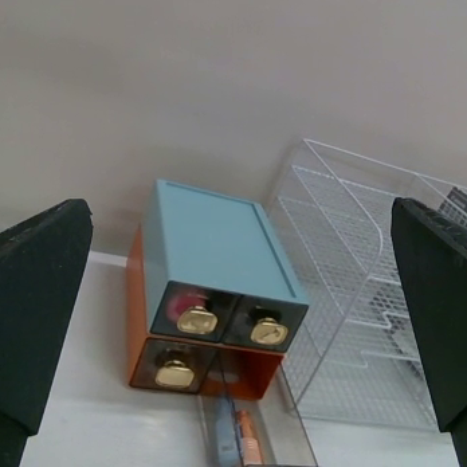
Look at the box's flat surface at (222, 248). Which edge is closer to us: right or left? Left
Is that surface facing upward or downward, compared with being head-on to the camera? Up
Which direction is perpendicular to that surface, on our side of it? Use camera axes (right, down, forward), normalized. (0.34, -0.83, -0.45)
